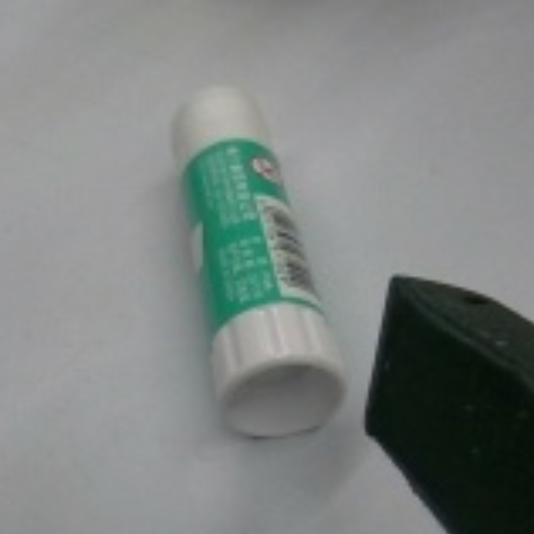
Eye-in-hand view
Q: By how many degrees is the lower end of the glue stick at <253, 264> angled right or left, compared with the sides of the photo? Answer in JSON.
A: {"direction": "right", "degrees": 14}
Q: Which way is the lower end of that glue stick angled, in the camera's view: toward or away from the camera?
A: toward
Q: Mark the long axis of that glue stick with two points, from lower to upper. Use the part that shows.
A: <295, 434> and <209, 88>
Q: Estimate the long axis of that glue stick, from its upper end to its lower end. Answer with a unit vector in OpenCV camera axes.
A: x=0.19, y=0.70, z=-0.69
